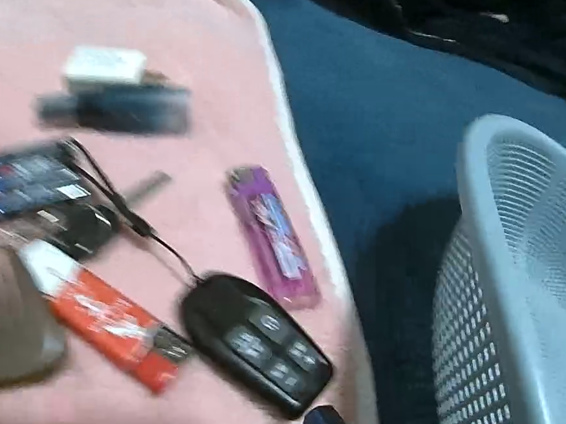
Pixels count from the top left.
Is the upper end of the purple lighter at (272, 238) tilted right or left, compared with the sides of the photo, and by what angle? 22 degrees left
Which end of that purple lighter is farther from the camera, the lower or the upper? The upper end
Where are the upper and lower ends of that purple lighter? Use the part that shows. (241, 165) and (299, 312)
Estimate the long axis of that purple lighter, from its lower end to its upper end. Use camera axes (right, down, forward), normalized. (-0.34, -0.77, 0.55)
